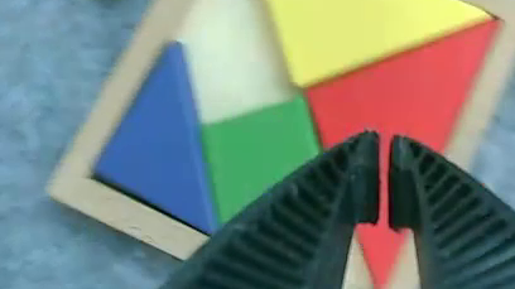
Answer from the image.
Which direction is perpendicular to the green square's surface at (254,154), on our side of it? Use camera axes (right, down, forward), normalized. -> (-0.28, -0.06, -0.96)
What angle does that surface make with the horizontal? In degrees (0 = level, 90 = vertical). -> 1 degree
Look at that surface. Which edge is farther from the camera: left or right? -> Left
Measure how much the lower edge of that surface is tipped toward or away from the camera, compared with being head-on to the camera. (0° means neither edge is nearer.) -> Toward by 3 degrees
